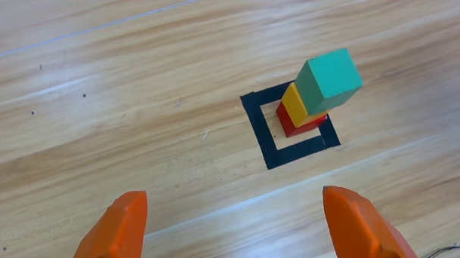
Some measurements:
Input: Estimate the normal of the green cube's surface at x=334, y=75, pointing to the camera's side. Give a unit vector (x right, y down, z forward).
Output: (0.07, -0.26, -0.96)
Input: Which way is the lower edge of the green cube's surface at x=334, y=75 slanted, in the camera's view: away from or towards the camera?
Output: Towards the camera.
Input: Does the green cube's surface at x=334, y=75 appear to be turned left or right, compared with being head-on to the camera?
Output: Right.
